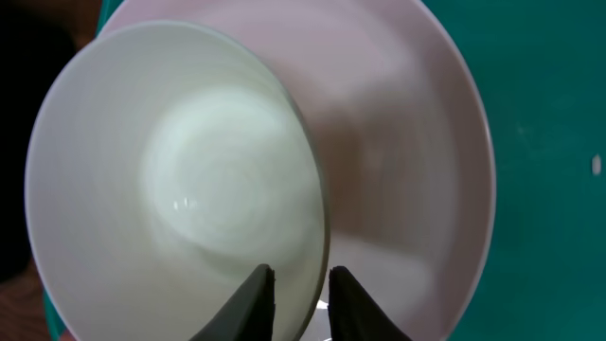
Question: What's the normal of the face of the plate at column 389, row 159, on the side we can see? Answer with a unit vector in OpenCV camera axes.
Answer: x=-0.38, y=0.06, z=-0.92

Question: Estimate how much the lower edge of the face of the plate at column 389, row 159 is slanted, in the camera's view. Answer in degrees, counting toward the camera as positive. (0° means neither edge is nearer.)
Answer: -1

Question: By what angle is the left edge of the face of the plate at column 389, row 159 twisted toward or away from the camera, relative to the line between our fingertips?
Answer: Away from the camera by 22 degrees

